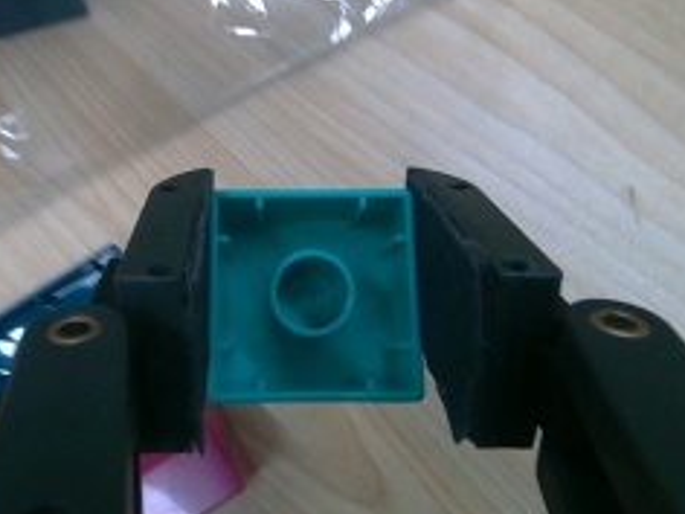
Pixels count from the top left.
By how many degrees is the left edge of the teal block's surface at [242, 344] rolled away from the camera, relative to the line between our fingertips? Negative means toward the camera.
1
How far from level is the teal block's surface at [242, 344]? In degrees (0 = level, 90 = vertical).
6 degrees.
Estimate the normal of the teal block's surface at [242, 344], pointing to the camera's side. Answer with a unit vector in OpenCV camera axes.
x=0.12, y=-0.15, z=-0.98
